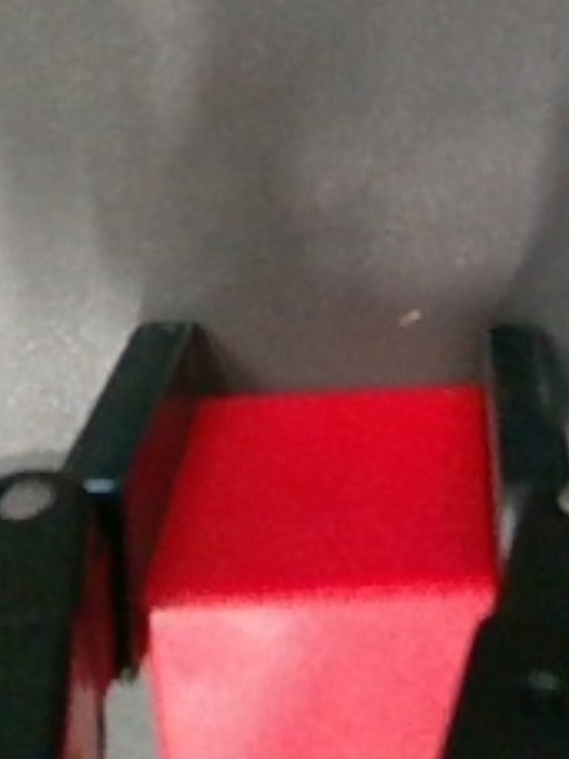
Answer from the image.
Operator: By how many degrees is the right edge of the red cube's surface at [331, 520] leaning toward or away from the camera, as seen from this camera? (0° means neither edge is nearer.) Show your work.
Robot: Normal (right, down, forward): (-0.07, -0.87, -0.48)
Result: 6° toward
